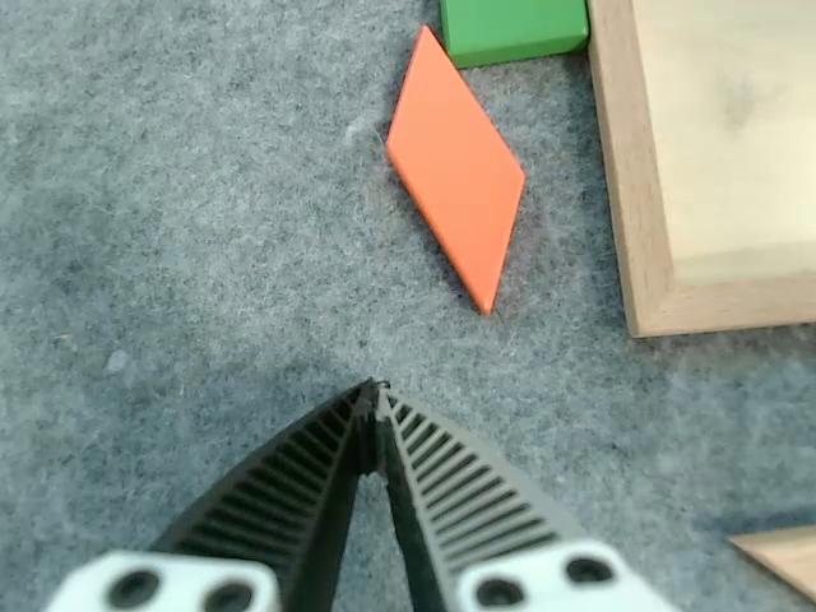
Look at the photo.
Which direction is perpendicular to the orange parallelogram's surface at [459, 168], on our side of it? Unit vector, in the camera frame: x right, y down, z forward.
[-0.10, -0.16, -0.98]
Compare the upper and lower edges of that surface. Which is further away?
upper
